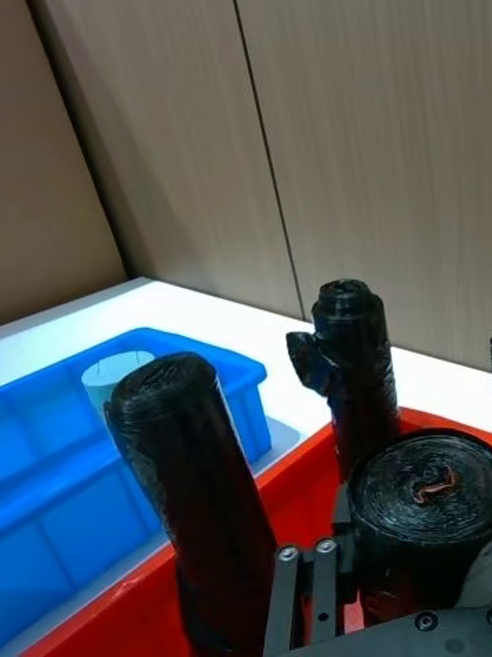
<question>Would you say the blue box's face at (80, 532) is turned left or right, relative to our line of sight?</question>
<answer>Right.</answer>
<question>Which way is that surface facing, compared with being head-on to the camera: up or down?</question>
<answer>Down.</answer>
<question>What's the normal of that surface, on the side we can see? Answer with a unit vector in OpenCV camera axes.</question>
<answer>(0.64, 0.22, -0.74)</answer>
